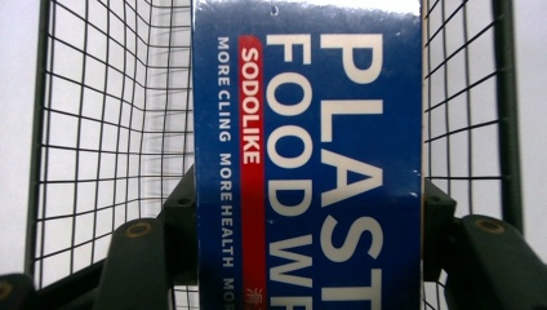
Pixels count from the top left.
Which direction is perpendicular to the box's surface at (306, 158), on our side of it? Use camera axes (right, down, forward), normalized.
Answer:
x=-0.02, y=0.09, z=-1.00
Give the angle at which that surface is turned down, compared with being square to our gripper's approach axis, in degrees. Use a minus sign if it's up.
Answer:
-13
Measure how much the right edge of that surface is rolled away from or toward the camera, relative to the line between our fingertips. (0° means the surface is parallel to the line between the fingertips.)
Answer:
Toward by 1°
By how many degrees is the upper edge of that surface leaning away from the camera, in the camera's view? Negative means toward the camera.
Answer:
-6
